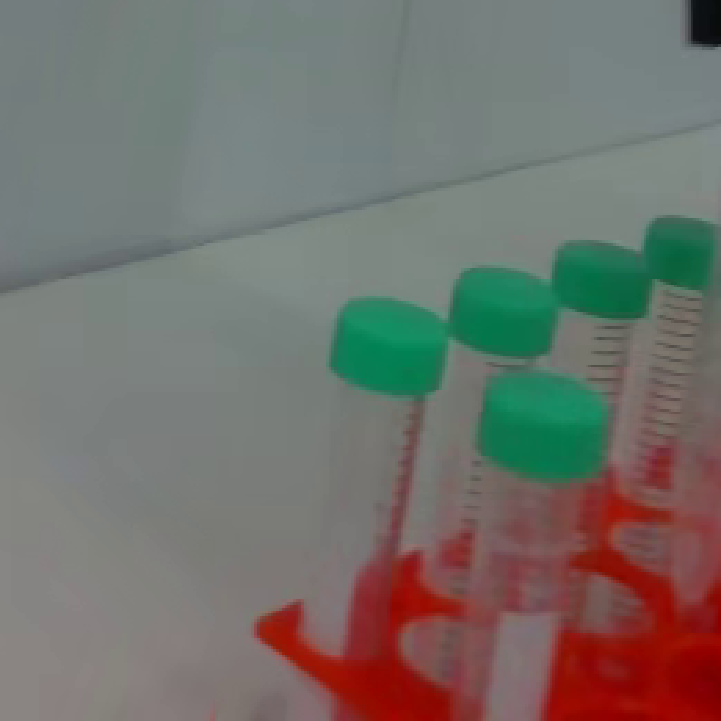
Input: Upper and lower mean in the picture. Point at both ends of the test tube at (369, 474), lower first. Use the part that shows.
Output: (341, 658) and (397, 300)
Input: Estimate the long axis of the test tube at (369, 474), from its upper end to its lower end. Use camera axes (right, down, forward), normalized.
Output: [-0.15, 0.89, 0.42]
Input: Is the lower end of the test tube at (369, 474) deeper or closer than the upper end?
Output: deeper
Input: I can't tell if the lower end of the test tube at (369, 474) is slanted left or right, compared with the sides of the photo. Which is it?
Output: left
